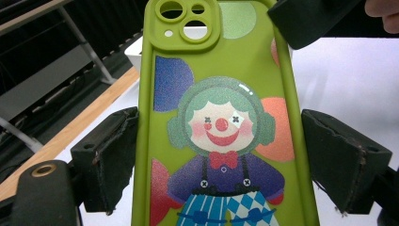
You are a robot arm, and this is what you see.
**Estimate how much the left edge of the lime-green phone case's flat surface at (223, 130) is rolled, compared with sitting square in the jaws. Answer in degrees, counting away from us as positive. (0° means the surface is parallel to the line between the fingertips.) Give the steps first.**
Normal (right, down, forward): x=0.00, y=-0.28, z=-0.96
Line between the fingertips: x=1.00, y=0.00, z=0.00
Result: 0

